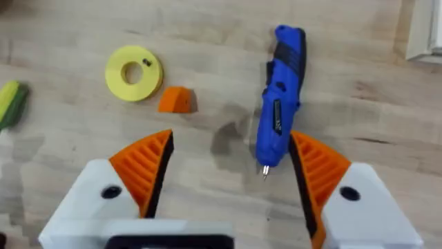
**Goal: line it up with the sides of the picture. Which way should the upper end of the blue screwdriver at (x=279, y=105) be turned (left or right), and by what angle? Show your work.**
Ends: upper (x=296, y=26); lower (x=263, y=179)
Result: turn it left by 12 deg

